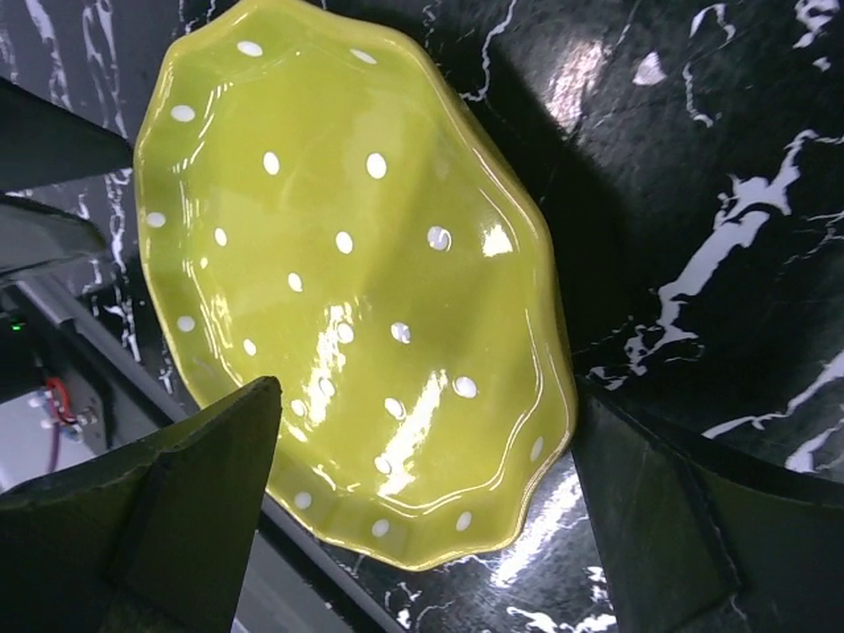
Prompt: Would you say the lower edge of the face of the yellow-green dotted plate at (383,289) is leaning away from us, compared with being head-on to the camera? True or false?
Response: true

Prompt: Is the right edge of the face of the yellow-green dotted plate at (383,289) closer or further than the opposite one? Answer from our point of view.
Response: closer

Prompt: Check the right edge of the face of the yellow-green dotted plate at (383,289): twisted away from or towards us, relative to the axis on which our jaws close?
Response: towards us

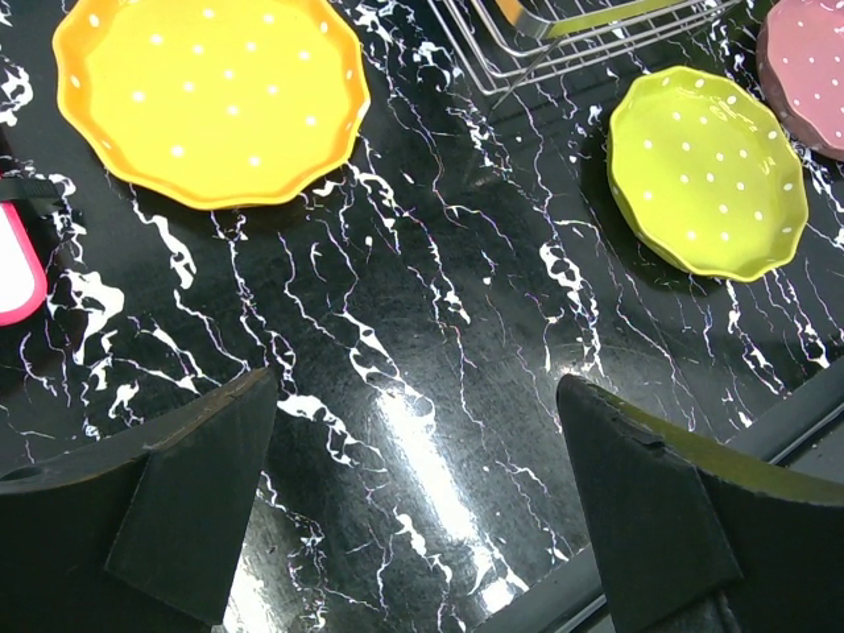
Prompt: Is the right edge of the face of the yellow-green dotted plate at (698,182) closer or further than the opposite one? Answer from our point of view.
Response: further

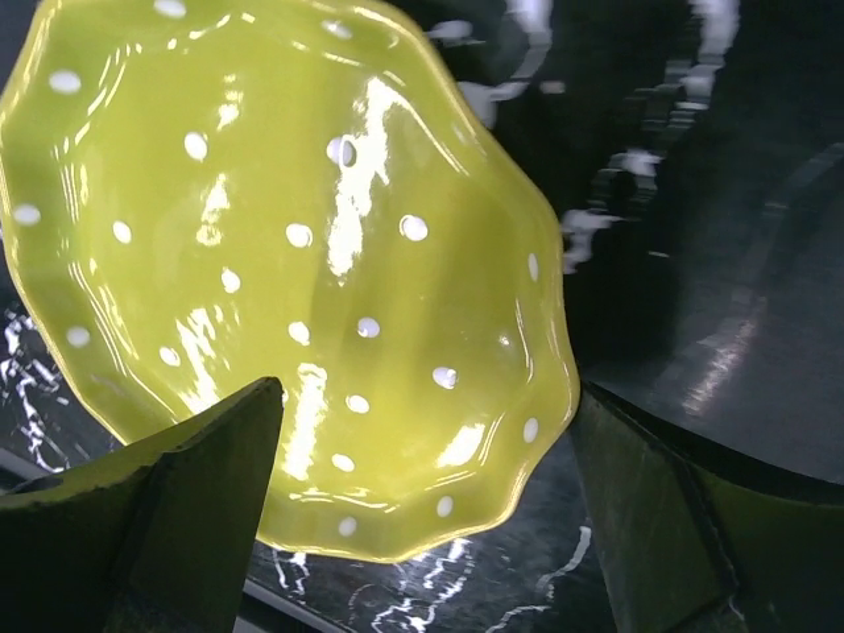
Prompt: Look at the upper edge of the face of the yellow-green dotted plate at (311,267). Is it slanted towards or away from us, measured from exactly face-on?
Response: towards us

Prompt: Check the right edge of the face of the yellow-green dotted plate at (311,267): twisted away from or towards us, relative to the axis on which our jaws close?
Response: towards us

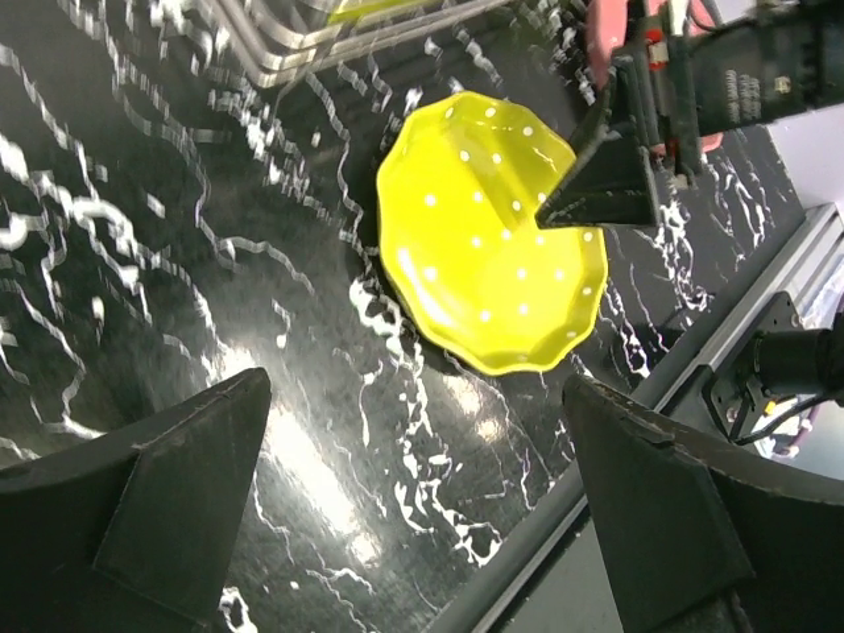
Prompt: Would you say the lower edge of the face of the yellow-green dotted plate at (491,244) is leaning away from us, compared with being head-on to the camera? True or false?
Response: false

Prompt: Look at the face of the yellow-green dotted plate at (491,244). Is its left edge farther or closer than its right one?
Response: closer

